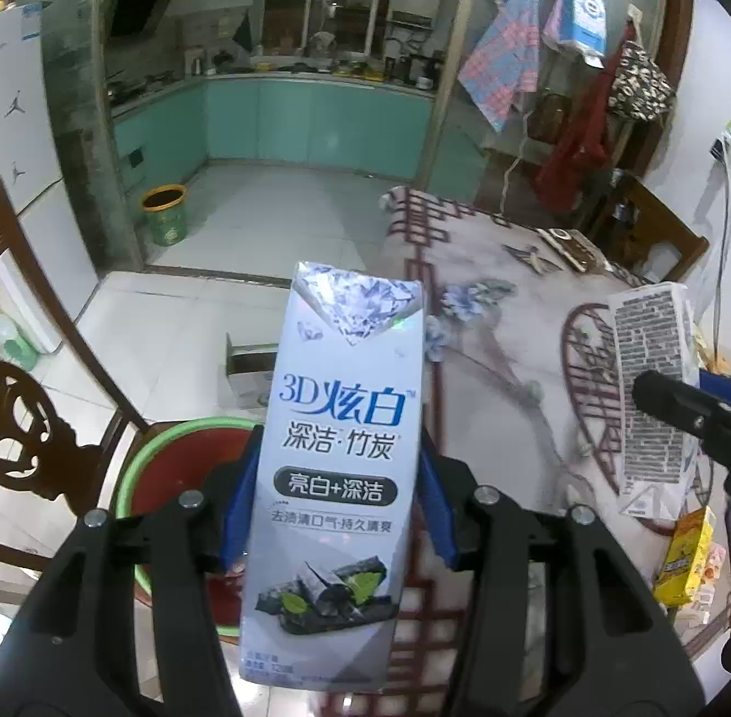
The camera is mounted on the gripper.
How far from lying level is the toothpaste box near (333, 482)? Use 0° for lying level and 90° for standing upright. 17°.
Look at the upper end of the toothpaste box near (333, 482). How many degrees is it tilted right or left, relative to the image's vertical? Right by 6°.
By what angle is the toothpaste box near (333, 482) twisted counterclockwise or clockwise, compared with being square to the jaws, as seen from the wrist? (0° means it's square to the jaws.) Clockwise by 7°.
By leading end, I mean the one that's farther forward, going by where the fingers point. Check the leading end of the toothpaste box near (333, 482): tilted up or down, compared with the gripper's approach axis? Up.
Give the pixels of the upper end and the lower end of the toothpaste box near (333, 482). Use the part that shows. (354, 267) and (310, 690)
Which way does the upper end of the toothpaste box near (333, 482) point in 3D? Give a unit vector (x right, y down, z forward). x=0.07, y=-0.94, z=0.34
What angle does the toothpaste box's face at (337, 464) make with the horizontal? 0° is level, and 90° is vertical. 17°.
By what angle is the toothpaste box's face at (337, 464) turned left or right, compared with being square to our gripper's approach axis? Right by 7°.
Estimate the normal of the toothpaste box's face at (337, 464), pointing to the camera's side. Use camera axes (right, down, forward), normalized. x=0.18, y=-0.33, z=-0.93
